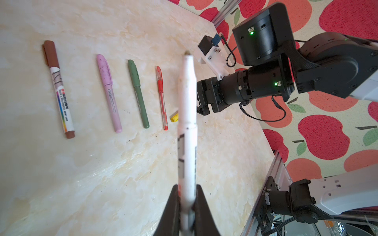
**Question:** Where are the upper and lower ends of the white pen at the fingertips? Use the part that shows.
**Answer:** column 189, row 50 and column 185, row 235

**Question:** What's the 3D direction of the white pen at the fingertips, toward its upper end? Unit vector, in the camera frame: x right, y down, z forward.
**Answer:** [0.03, -0.97, -0.26]

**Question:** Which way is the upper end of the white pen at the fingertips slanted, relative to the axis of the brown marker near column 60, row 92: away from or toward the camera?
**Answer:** toward

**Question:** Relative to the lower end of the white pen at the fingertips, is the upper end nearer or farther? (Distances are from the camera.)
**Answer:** nearer

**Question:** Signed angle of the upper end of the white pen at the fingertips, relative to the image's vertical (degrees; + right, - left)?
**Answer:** 2

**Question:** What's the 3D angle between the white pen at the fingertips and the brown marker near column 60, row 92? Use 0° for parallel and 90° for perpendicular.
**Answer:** 32°

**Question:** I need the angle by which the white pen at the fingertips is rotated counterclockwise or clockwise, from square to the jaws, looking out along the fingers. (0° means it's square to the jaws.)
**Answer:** 1° clockwise

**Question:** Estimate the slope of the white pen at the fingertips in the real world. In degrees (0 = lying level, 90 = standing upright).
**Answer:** 32°

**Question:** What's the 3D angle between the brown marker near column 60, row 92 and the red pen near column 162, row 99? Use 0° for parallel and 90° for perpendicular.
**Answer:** 14°

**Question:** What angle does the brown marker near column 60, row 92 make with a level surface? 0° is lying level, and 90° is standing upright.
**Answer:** 1°

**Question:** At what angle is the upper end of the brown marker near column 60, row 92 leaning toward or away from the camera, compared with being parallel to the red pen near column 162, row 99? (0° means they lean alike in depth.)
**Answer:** 3° away

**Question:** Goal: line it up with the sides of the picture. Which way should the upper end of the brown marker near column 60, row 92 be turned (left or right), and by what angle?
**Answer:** turn it 14° right

